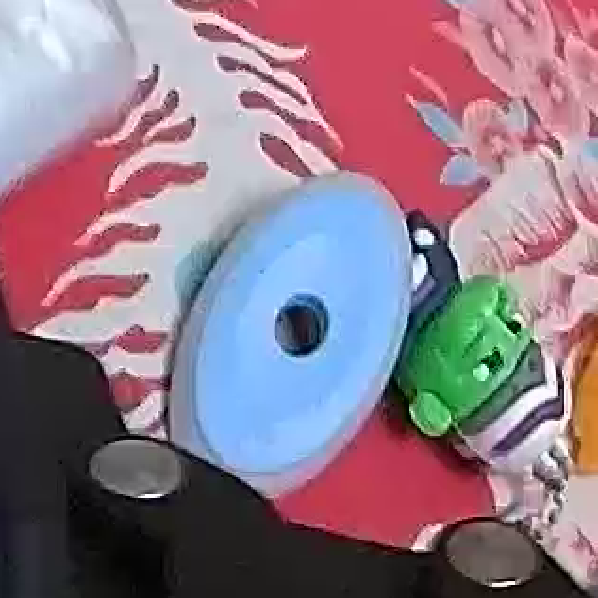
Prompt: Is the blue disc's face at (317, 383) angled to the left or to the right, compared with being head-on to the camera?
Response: to the right

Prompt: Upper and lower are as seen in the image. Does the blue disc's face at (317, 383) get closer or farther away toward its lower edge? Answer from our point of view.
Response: closer

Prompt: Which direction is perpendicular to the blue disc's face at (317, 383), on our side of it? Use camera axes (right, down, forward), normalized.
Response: [0.36, -0.29, -0.89]

